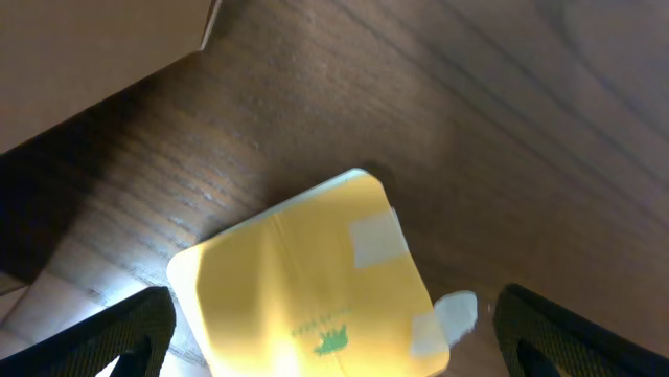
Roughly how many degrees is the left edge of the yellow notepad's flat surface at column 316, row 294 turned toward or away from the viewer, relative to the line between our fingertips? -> toward the viewer by 8°
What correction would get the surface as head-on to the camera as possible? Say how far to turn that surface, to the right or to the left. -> turn it to the left by 6°
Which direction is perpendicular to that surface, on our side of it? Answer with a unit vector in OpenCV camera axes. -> [0.15, -0.03, -0.99]
